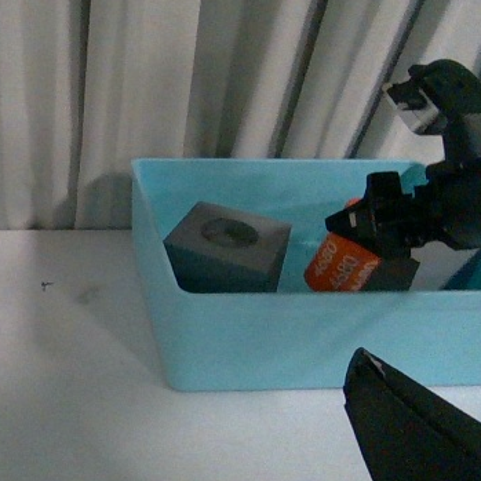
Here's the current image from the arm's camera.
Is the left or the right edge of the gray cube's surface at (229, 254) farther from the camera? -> Right
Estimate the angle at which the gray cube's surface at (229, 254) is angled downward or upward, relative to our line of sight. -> 56° up
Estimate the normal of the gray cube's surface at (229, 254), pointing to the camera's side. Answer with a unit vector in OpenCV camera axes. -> [0.18, -0.83, -0.53]
